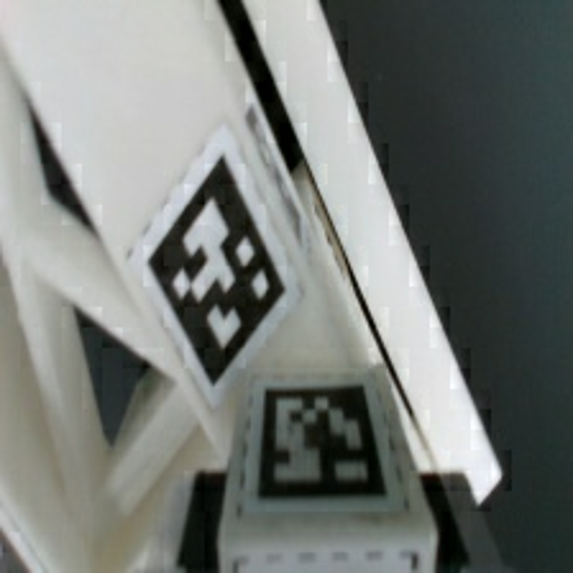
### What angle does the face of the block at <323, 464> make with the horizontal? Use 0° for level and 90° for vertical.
88 degrees.

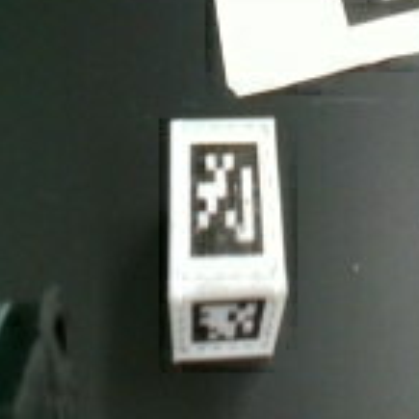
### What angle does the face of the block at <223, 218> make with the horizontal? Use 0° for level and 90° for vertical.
2 degrees.

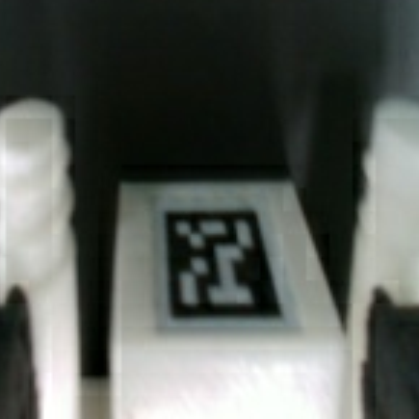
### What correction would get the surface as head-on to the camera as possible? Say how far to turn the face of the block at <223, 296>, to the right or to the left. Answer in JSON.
{"turn": "left", "degrees": 7}

